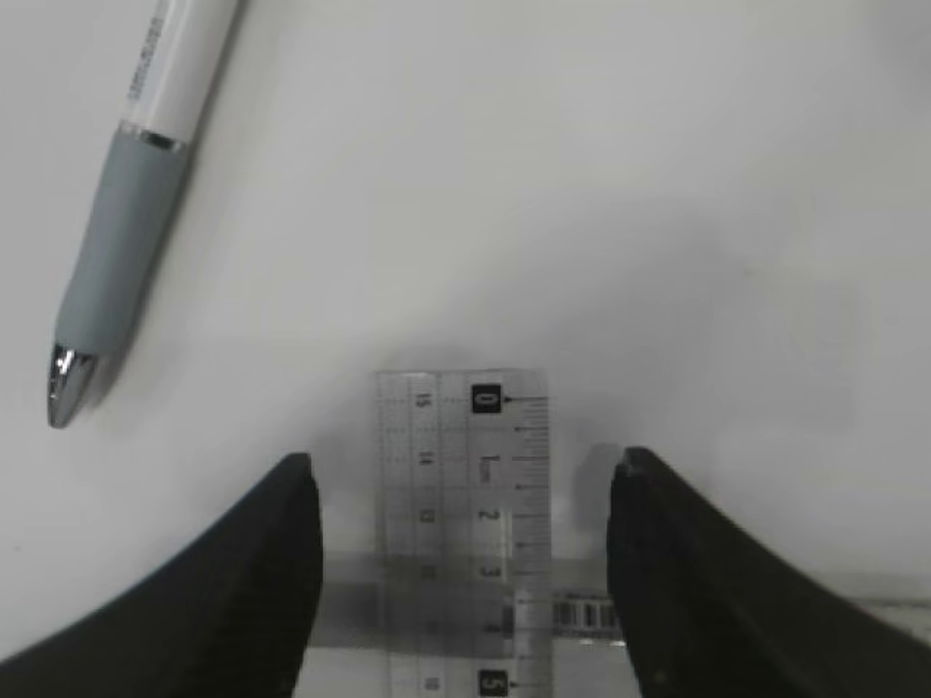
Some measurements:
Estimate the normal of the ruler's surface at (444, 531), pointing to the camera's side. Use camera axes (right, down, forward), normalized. x=-0.15, y=0.13, z=-0.98
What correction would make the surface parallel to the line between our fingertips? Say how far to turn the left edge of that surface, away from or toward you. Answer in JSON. {"turn": "toward", "degrees": 10}
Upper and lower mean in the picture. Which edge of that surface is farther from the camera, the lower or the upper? lower
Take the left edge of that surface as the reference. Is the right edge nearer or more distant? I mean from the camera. nearer
